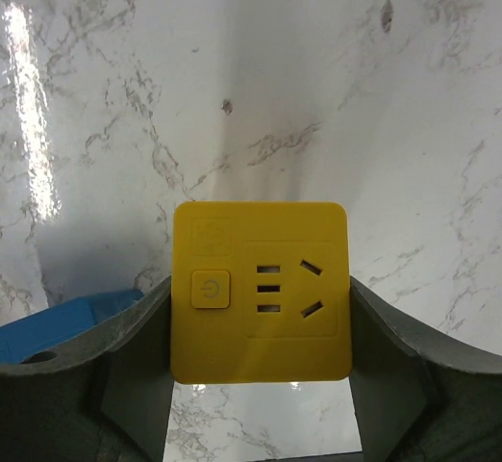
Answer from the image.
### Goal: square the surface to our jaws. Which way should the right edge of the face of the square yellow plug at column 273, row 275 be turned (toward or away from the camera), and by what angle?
Turn it 4° toward the camera

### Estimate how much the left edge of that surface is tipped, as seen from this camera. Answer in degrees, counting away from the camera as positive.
-5

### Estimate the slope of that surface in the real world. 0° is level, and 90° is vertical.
39°

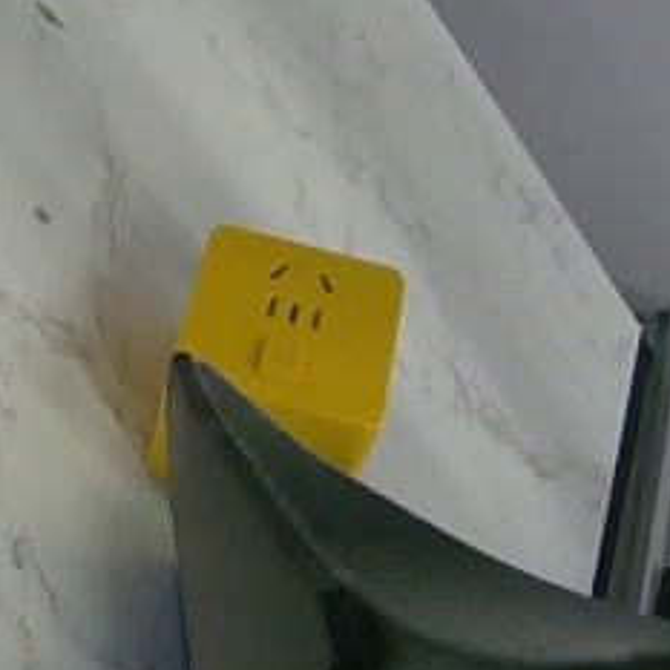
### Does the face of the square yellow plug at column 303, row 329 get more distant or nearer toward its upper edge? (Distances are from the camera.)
More distant

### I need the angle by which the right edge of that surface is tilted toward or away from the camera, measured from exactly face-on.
14° away

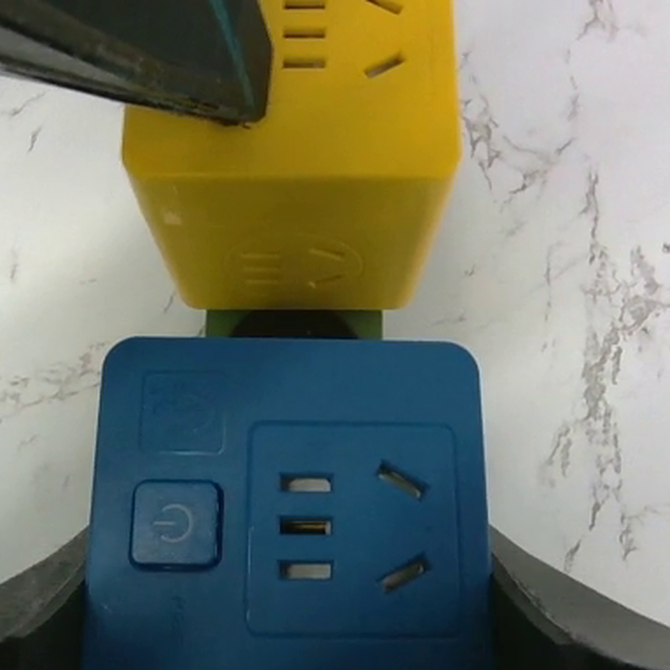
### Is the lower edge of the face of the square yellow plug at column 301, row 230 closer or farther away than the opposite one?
Farther away

